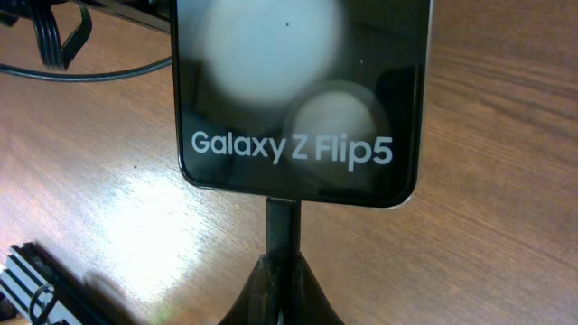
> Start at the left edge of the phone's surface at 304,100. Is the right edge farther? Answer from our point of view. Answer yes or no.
No
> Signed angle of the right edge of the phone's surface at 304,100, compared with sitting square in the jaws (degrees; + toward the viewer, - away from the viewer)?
14
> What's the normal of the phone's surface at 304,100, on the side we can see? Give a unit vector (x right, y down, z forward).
x=-0.24, y=0.14, z=-0.96
